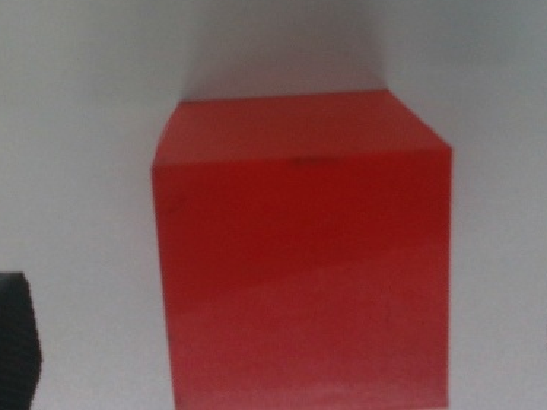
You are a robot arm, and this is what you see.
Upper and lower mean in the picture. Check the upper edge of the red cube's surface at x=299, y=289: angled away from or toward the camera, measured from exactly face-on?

toward the camera

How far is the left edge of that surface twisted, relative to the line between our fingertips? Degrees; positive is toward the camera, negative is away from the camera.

3

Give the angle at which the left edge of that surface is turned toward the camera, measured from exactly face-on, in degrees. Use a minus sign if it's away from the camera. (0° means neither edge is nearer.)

6

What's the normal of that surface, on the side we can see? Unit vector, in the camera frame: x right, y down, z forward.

(0.06, 0.34, -0.94)

